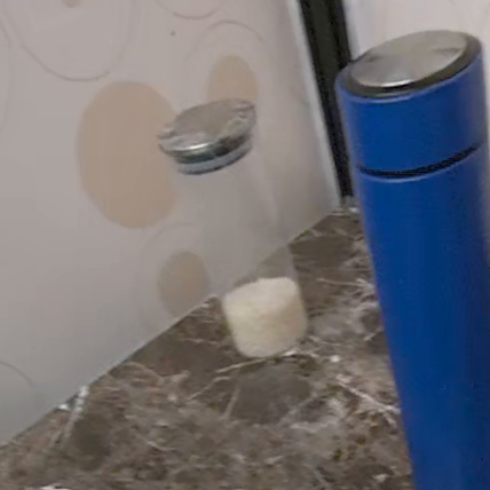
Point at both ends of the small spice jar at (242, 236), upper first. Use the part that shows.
(201, 103) and (277, 354)
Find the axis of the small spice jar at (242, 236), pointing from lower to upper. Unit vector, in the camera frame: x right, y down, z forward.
x=-0.27, y=-0.84, z=-0.47
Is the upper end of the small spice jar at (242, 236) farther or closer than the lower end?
closer
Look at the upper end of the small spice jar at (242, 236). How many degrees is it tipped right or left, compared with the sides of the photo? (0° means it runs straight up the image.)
left by 17 degrees
